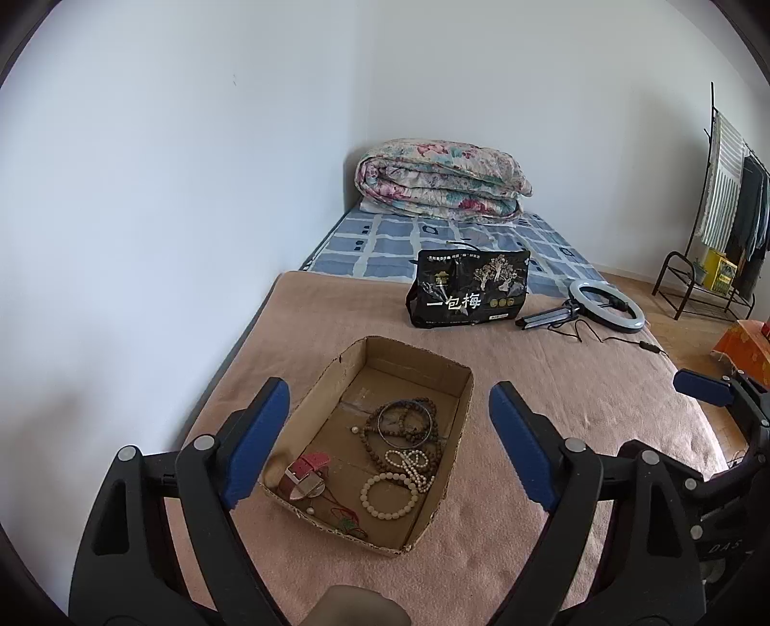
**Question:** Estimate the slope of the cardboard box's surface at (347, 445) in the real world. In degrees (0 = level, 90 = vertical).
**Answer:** 2°

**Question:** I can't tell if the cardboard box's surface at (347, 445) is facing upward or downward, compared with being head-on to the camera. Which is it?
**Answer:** Up

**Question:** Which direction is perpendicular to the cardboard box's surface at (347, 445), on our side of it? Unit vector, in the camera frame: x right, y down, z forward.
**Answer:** x=0.05, y=-0.81, z=-0.58

